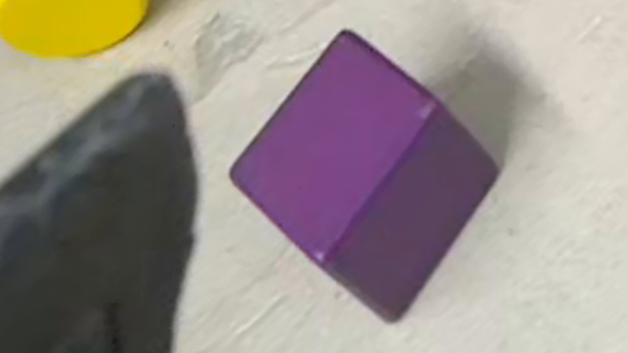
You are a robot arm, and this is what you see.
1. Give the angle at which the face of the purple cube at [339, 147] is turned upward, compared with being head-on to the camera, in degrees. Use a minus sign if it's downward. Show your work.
Normal (right, down, forward): [-0.47, -0.37, -0.80]
Result: 25
